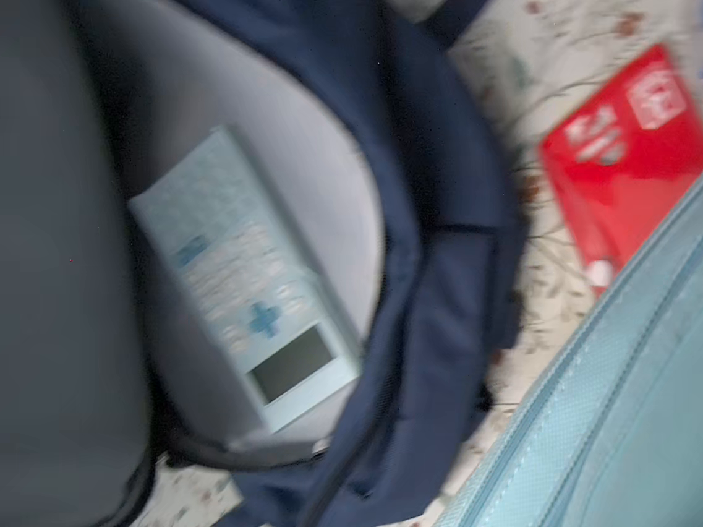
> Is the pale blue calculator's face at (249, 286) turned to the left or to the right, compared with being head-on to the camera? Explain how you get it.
Normal (right, down, forward): x=-0.62, y=0.01, z=-0.78
Result: left
